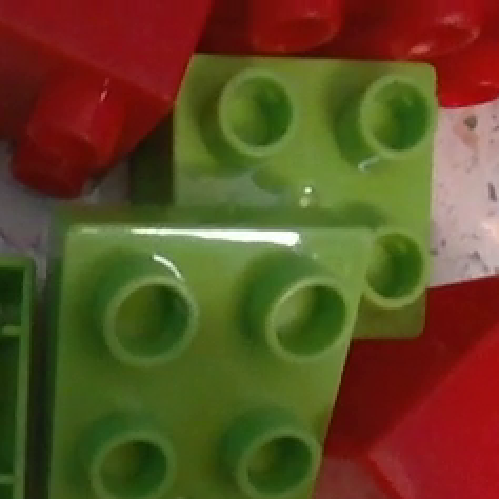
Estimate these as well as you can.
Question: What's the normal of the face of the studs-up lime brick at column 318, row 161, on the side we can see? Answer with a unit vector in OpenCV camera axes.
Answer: (0.37, -0.07, -0.93)

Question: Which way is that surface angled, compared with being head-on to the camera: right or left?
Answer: right

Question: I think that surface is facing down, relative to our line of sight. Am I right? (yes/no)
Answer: no

